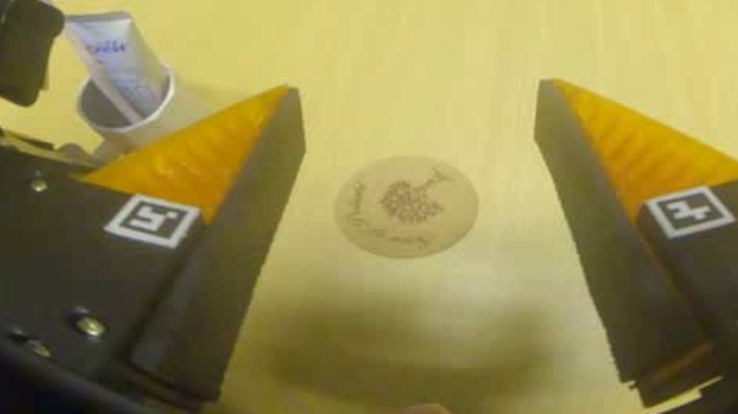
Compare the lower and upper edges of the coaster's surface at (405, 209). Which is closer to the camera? Lower
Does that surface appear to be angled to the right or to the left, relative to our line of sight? Left
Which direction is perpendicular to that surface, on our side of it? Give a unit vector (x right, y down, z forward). x=-0.21, y=-0.31, z=-0.93
